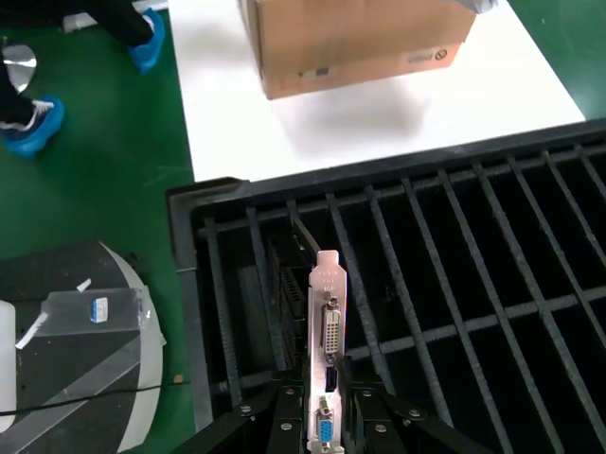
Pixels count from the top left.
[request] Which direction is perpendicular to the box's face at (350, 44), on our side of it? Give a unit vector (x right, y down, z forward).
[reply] (0.25, 0.90, -0.35)
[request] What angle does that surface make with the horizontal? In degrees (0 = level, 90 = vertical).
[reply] 88°
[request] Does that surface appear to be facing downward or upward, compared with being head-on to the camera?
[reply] downward
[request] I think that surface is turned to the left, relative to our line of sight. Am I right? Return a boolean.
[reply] false
